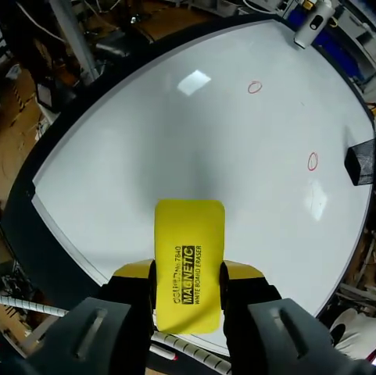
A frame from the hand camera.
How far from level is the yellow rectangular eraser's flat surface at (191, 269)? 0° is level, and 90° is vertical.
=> 9°
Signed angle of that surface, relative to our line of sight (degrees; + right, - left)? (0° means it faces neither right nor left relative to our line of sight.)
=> 3
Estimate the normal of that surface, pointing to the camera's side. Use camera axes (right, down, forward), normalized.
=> [0.03, -0.24, -0.97]
